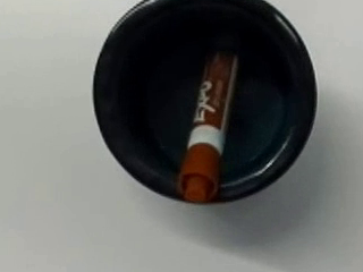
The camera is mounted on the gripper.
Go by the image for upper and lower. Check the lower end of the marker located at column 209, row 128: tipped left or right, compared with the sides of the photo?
left
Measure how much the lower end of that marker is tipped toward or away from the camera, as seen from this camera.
49 degrees toward the camera
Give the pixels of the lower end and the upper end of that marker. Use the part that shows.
column 195, row 203 and column 223, row 51
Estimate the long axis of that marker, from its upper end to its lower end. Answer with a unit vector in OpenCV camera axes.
[-0.15, 0.66, -0.74]
